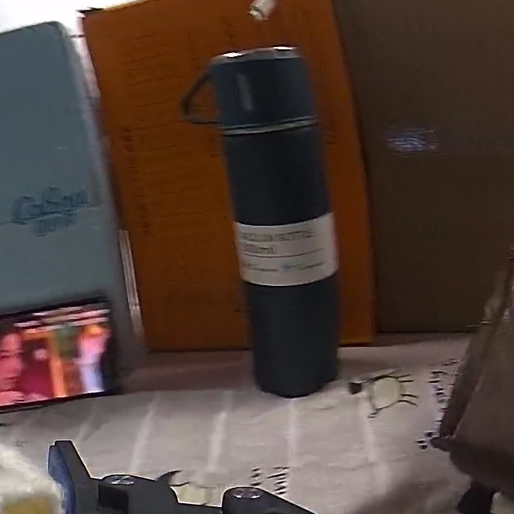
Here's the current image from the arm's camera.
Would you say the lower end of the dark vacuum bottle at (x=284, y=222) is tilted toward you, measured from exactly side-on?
nope
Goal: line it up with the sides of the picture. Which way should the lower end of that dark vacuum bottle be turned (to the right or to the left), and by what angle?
turn it 8 degrees left
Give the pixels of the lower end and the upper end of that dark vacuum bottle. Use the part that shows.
(x=300, y=396) and (x=251, y=50)
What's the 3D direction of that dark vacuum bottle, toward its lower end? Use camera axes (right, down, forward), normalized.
[0.13, 0.96, 0.26]
